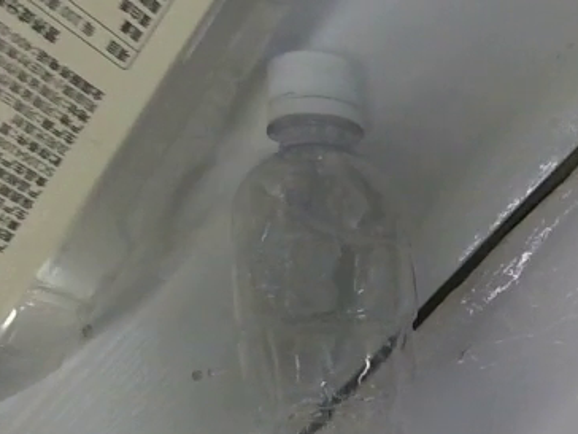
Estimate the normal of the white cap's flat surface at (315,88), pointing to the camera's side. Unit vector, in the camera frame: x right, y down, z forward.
(0.11, 0.07, -0.99)
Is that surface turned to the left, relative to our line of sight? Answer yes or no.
no
